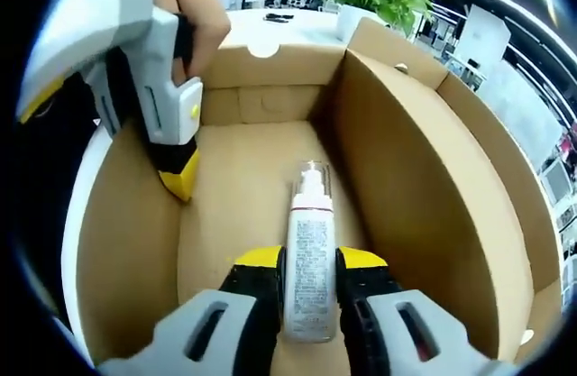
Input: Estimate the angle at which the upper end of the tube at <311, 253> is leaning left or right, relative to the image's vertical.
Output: 2 degrees right
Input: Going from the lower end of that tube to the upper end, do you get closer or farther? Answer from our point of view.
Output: farther
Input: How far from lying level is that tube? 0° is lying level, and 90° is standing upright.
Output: 5 degrees
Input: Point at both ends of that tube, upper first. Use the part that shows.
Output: <312, 161> and <307, 342>
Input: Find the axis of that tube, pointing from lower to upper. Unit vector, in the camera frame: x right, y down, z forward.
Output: x=0.09, y=-0.81, z=0.58
